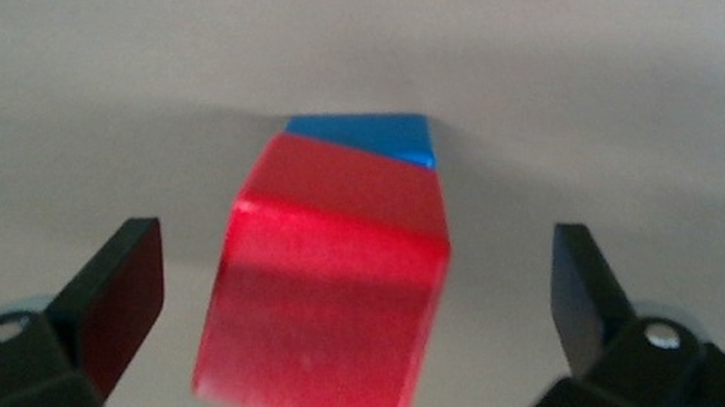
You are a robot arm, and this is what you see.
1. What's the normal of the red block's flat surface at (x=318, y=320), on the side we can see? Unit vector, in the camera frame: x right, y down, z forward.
x=-0.03, y=0.35, z=-0.94
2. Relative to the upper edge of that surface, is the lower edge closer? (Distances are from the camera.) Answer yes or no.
No
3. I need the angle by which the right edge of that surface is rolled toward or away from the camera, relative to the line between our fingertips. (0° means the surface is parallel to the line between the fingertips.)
1° away
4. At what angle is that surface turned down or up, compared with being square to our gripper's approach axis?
4° up
